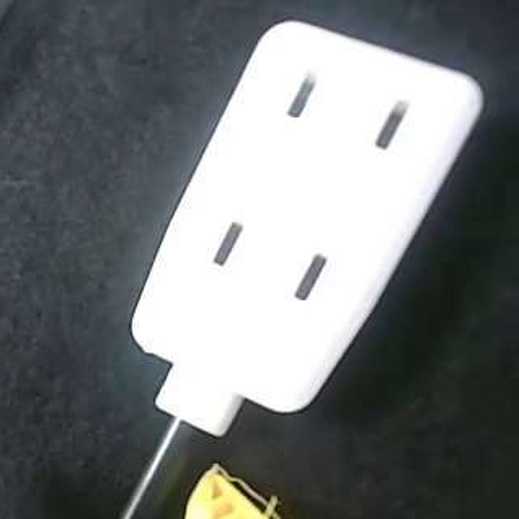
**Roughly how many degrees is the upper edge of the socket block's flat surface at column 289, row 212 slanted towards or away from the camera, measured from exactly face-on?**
11 deg away from the camera

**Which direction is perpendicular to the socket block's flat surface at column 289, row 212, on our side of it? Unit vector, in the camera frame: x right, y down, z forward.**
(-0.02, -0.14, -0.99)

